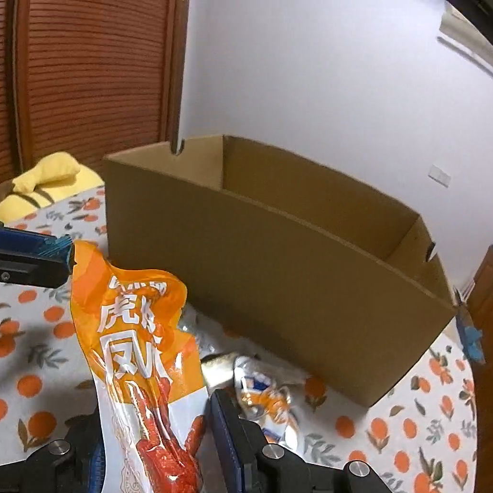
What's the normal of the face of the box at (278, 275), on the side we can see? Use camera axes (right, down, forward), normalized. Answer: (-0.42, 0.42, -0.81)
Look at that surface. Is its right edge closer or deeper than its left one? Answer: Closer.
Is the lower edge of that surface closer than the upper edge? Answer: Nope.
